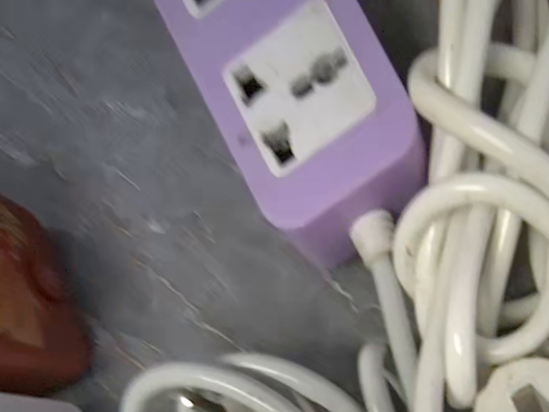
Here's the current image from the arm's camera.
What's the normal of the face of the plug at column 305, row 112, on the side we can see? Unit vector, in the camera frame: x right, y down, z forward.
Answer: [-0.29, -0.34, -0.89]
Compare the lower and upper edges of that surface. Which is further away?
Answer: The upper edge
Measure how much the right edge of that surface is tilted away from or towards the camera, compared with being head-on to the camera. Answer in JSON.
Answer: {"direction": "towards", "degrees": 15}
